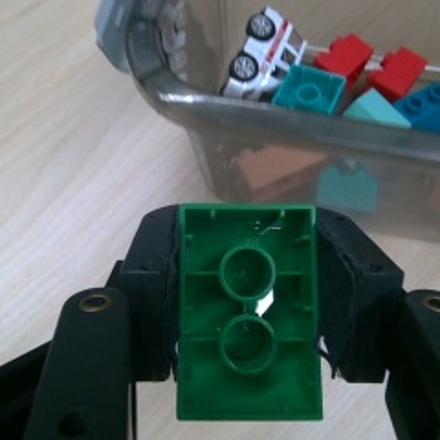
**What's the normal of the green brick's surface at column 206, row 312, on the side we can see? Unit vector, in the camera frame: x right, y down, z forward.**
(0.05, -0.24, -0.97)

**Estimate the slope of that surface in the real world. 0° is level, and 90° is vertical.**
5 degrees

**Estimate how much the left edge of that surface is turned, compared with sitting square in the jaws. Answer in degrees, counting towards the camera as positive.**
2

